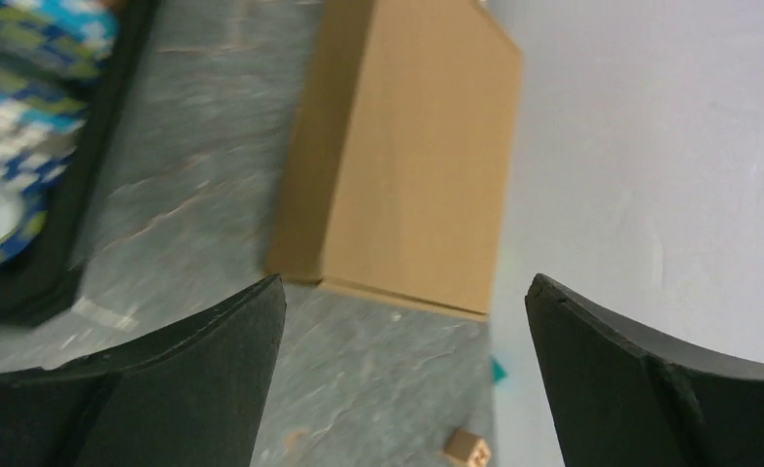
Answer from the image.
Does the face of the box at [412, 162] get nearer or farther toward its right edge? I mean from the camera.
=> Farther.
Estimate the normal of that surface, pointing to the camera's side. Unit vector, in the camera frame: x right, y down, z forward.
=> (0.68, 0.00, -0.74)
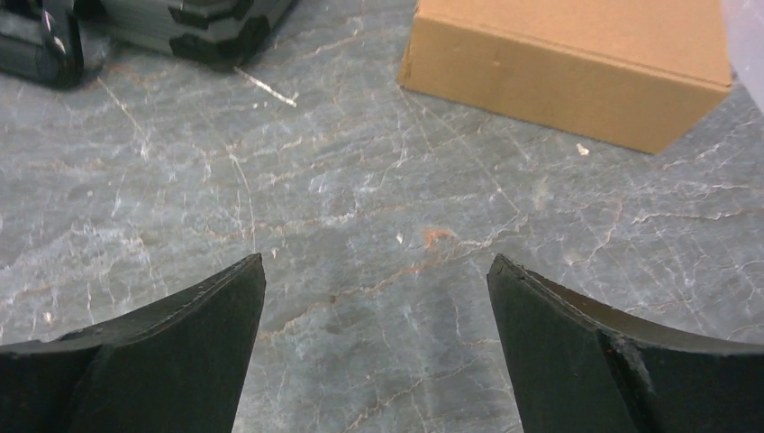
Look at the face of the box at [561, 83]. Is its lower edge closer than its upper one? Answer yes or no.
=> No.
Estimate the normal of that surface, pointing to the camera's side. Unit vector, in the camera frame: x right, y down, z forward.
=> (-0.29, 0.85, -0.43)
